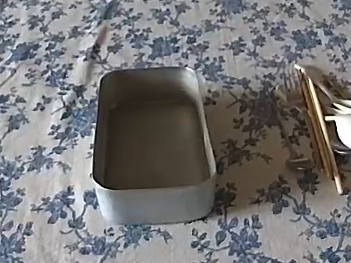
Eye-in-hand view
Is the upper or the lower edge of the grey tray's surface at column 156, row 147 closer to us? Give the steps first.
Normal (right, down, forward): [-0.03, -0.74, -0.67]
Result: Lower.
